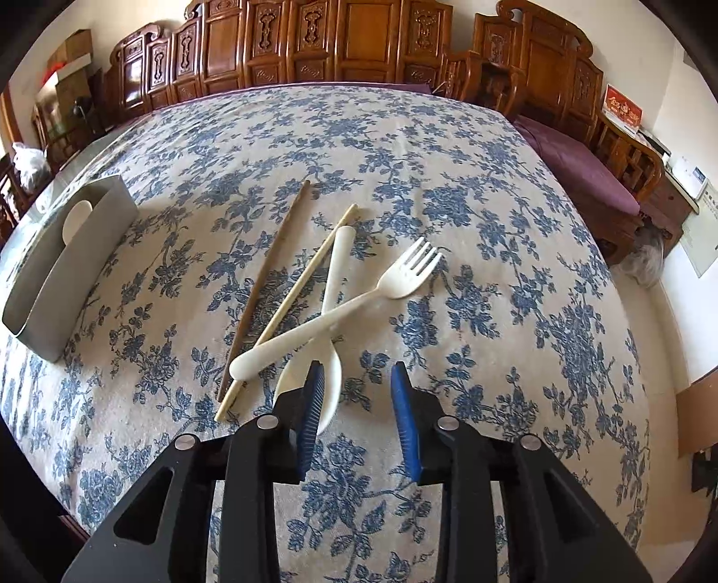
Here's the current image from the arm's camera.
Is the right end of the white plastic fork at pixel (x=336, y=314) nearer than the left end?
no
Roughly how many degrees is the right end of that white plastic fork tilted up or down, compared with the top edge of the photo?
29 deg up
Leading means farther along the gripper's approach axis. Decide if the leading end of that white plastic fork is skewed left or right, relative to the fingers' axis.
right
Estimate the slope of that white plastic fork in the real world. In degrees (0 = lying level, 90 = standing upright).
5 deg
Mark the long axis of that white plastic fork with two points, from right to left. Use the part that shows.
(x=441, y=255) and (x=230, y=374)
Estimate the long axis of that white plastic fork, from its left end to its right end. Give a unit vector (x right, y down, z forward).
(0.79, -0.43, 0.44)
